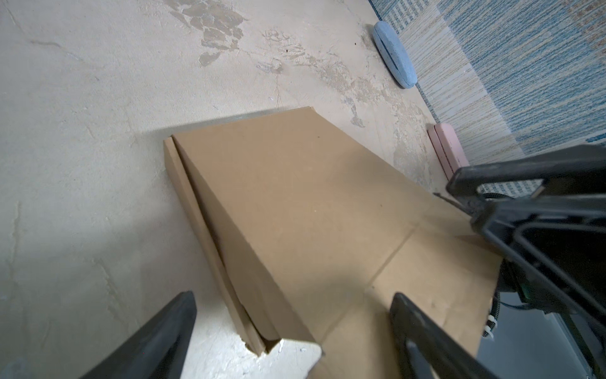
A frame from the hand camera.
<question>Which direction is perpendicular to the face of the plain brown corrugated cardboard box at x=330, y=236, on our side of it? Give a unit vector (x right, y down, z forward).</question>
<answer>x=0.24, y=-0.70, z=-0.68</answer>
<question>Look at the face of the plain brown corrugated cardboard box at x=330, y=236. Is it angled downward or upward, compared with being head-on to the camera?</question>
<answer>up</answer>
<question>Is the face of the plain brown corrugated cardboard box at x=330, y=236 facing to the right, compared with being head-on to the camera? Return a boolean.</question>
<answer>true</answer>
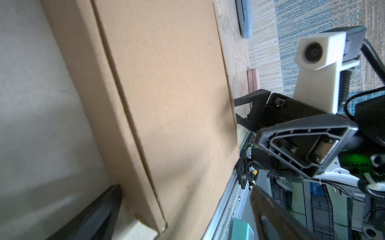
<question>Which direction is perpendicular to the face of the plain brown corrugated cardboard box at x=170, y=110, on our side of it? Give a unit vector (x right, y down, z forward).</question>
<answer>x=0.81, y=-0.01, z=-0.59</answer>
